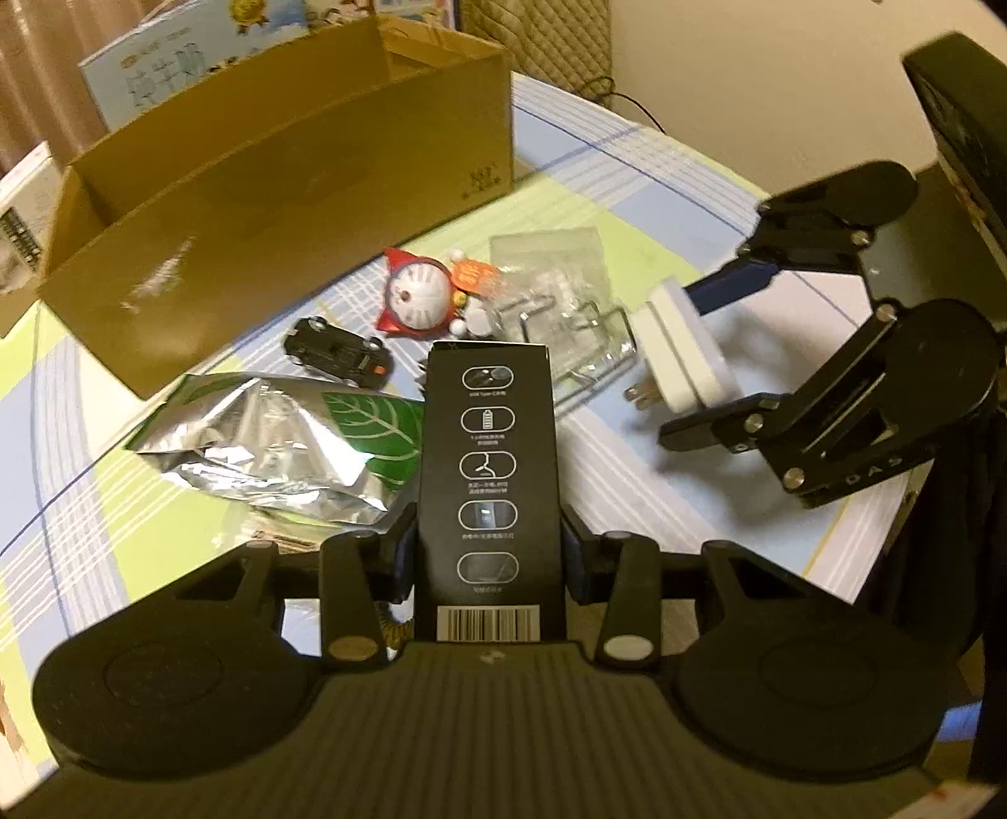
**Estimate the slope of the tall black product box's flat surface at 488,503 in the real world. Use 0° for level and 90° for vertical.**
2°

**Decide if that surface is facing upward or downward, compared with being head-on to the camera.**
upward

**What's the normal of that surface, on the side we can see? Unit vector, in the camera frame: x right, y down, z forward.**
(0.02, -0.48, -0.88)

